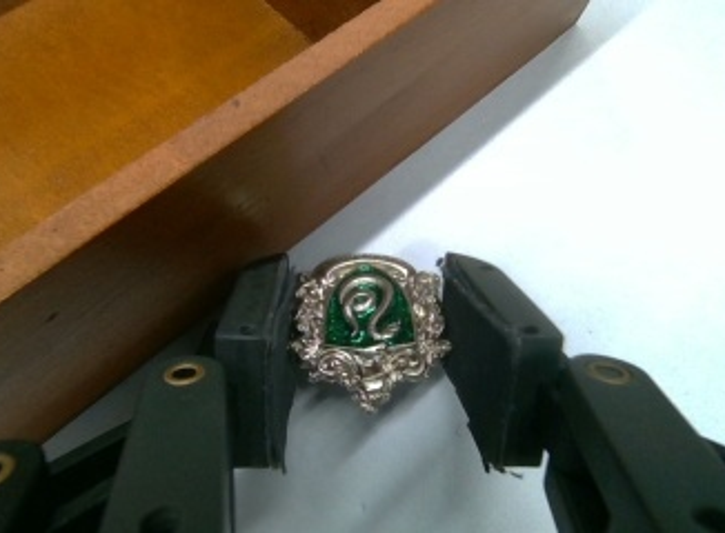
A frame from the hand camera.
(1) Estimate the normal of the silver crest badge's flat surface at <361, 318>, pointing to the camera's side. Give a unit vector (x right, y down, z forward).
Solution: x=0.12, y=-0.61, z=-0.78
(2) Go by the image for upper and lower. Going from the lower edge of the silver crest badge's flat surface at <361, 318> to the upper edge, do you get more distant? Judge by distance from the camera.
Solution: Yes
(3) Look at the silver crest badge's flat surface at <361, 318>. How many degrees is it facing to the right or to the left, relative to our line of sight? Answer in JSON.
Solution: {"direction": "right", "degrees": 8}
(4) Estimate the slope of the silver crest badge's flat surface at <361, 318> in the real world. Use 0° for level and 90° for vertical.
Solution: 16°
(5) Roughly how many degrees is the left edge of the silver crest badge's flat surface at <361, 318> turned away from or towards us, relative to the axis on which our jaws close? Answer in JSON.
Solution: {"direction": "towards", "degrees": 2}
